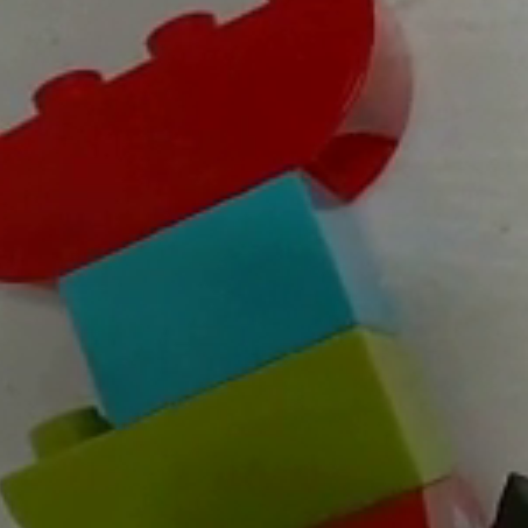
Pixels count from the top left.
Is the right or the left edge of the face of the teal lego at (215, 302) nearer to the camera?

Right

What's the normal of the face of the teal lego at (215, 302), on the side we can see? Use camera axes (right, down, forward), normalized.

[-0.24, -0.05, -0.97]

